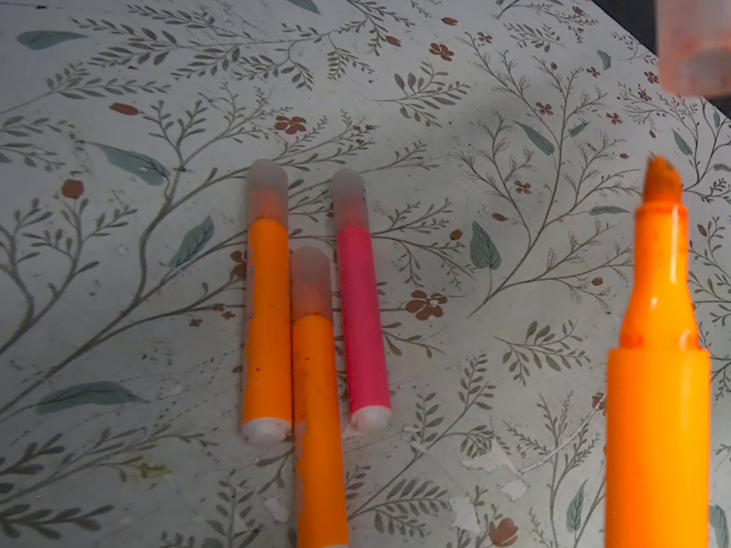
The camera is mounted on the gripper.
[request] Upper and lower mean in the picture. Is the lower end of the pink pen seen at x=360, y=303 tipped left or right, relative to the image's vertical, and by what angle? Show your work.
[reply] Ends: lower x=374, y=430; upper x=346, y=169
Result: right by 6 degrees
